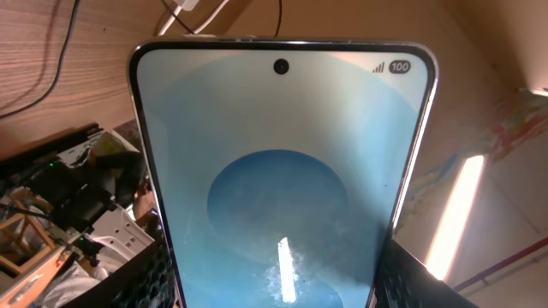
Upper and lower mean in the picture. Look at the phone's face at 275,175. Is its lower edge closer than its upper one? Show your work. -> Normal (right, down, forward): [-0.03, 0.42, -0.91]
Result: no
